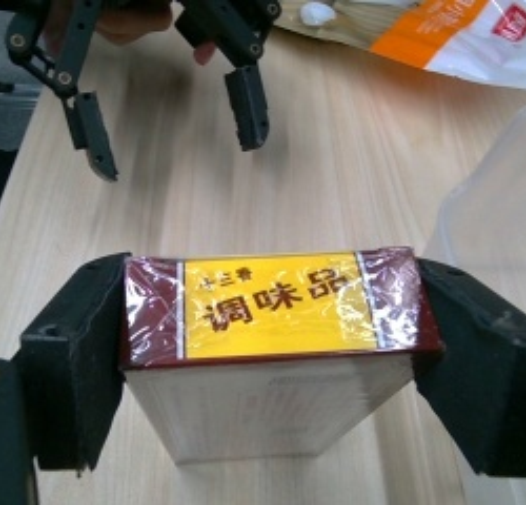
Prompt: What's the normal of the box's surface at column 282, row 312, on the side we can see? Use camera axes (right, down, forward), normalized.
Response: (0.11, -0.52, -0.85)

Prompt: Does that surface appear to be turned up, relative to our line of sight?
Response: yes

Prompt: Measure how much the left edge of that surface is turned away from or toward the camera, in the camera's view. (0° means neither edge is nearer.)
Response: 10 degrees toward the camera

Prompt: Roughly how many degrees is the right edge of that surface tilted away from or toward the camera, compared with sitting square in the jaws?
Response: 2 degrees away from the camera

